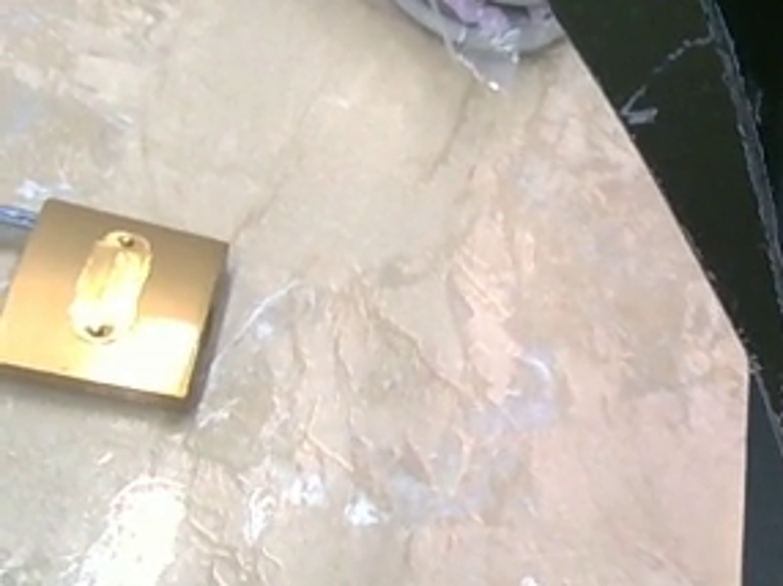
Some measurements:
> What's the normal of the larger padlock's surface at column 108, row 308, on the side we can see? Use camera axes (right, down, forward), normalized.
[0.14, -0.55, -0.83]
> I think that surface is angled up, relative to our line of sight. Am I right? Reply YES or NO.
YES
